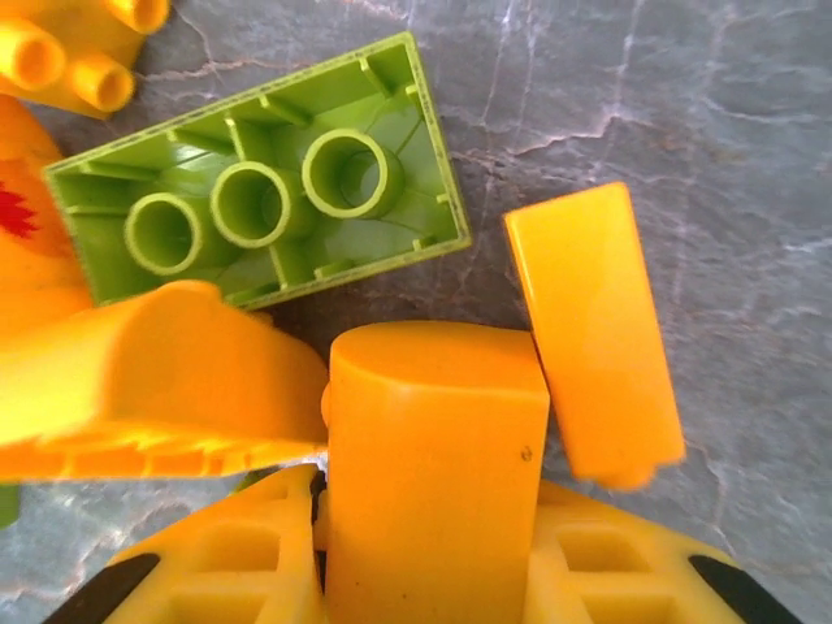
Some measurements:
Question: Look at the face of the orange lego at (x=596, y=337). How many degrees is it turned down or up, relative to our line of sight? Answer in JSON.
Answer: {"direction": "down", "degrees": 11}

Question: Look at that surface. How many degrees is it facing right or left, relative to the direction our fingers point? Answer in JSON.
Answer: {"direction": "left", "degrees": 9}

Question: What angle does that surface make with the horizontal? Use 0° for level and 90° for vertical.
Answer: 2°

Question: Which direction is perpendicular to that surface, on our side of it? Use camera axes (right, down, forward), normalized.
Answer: x=-0.16, y=0.14, z=-0.98

